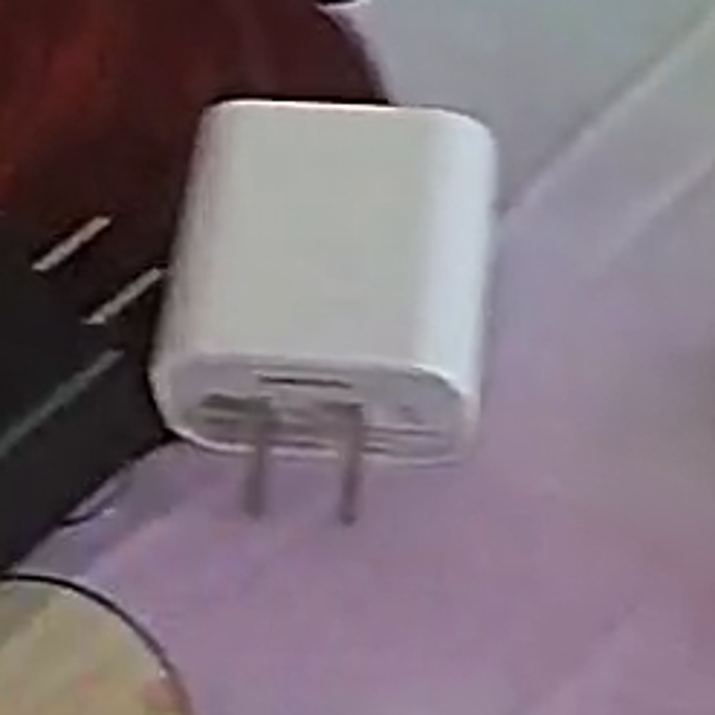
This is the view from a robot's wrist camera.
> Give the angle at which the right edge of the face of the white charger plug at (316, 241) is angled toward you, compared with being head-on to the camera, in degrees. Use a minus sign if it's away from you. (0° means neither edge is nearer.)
8
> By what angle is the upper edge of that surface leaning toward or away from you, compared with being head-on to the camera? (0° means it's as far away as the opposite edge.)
33° away.
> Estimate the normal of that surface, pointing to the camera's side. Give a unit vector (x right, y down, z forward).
(-0.10, -0.49, -0.87)
